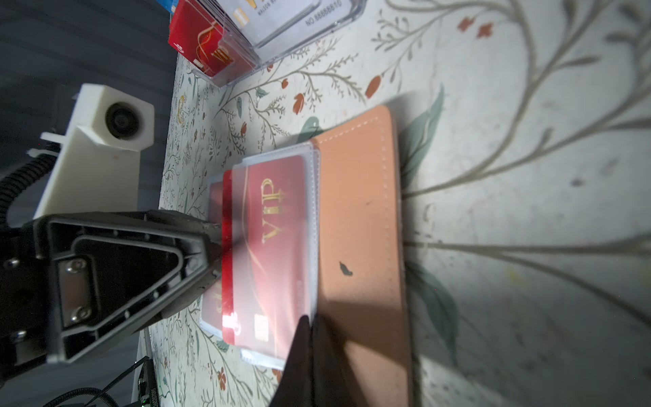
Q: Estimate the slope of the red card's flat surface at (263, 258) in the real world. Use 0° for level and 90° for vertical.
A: 10 degrees
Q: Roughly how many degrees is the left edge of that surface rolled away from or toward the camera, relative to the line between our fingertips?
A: away from the camera by 40 degrees
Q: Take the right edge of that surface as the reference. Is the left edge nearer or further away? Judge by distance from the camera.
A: further away
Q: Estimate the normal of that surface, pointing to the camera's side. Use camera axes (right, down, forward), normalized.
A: [-0.59, -0.07, -0.80]
